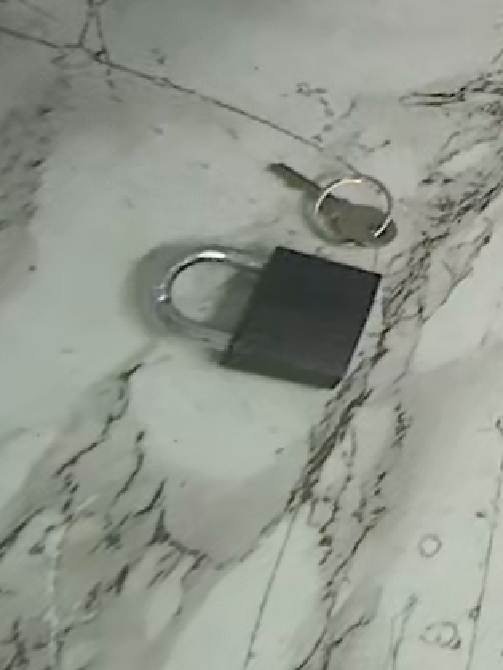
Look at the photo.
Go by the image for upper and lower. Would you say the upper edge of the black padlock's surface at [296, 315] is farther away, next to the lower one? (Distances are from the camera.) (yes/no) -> Yes.
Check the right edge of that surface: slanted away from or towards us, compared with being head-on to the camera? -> Away from us.
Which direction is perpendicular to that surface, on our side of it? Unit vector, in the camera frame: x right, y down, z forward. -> x=0.16, y=-0.42, z=-0.89
